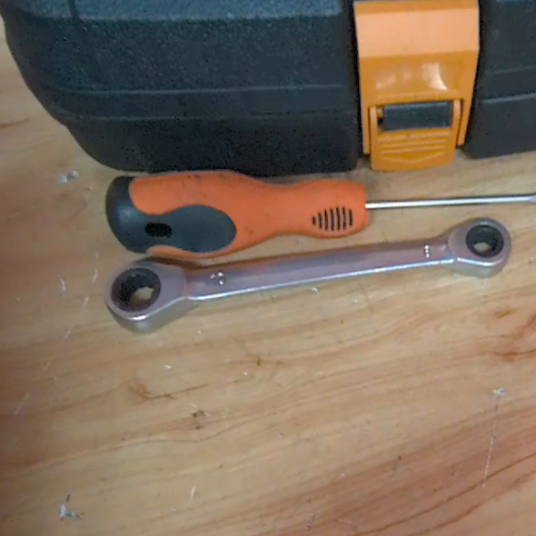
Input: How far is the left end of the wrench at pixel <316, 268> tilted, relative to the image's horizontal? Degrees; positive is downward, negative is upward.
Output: 8
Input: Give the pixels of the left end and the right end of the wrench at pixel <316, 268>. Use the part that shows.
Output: <105, 298> and <510, 241>
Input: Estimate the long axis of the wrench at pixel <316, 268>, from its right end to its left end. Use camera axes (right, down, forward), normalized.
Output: (-0.98, 0.17, 0.07)
